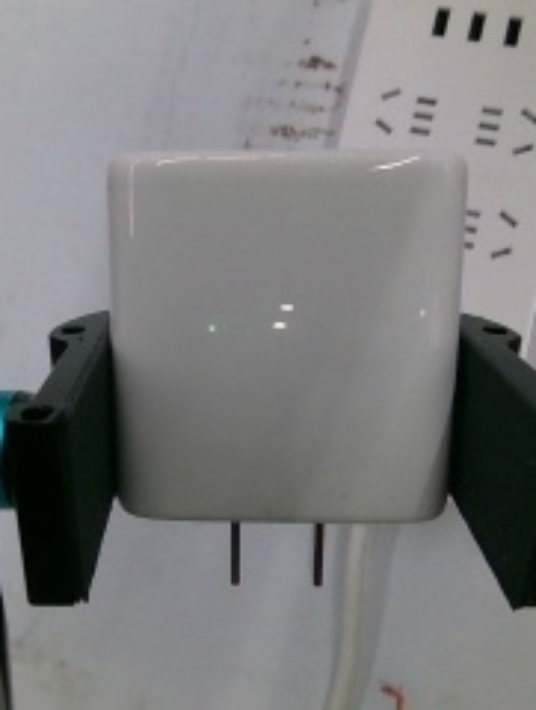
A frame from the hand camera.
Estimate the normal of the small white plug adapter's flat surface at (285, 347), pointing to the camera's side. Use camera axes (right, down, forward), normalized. (0.04, 0.17, -0.99)
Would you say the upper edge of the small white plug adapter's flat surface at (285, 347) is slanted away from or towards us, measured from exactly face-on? towards
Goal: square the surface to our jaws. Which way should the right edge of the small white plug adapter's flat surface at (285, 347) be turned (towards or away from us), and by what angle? turn it 2 deg away from us
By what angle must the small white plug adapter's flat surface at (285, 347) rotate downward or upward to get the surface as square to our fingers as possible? turn it 8 deg down
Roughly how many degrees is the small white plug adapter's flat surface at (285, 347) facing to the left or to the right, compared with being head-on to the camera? 4 deg right
